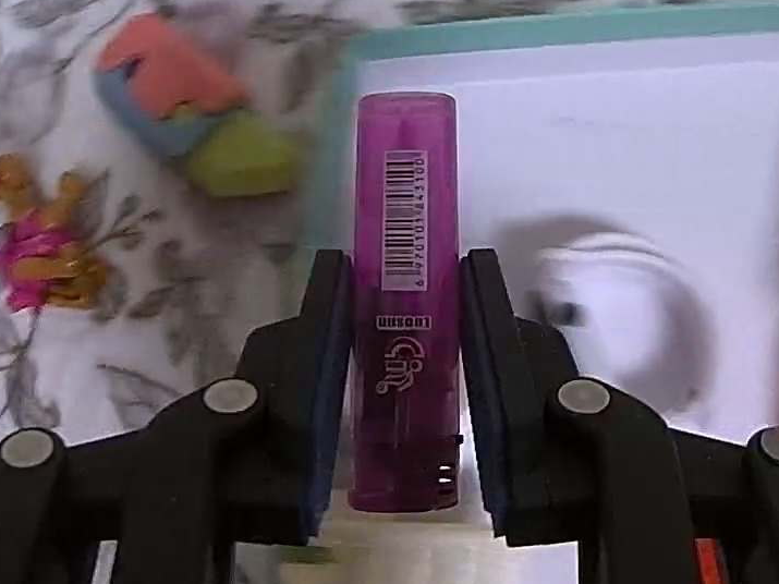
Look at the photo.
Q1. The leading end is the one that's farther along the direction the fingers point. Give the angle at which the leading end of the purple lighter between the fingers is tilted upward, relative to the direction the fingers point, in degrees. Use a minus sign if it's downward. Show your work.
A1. Ends: upper (410, 90); lower (404, 513)
Axis, lower to upper (right, down, forward): (0.02, -1.00, 0.05)
Fingers: (0.01, -0.53, 0.85)
Result: 56

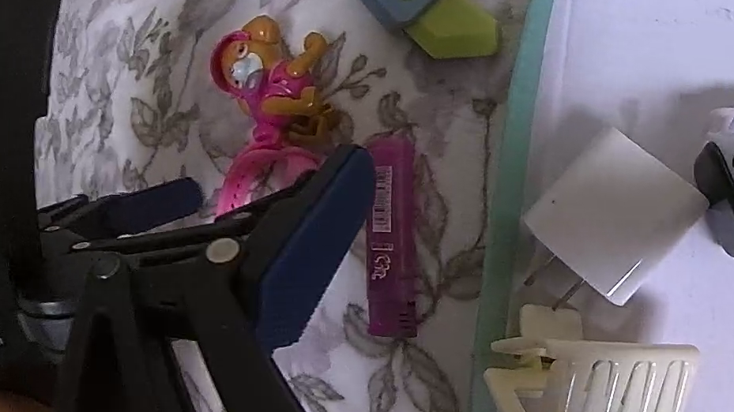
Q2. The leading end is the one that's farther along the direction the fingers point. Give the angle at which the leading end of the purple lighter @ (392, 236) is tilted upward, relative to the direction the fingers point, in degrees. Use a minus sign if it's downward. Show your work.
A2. Ends: upper (395, 135); lower (393, 337)
Axis, lower to upper (right, down, forward): (0.07, -0.99, 0.13)
Fingers: (0.36, -0.61, 0.70)
Result: 44

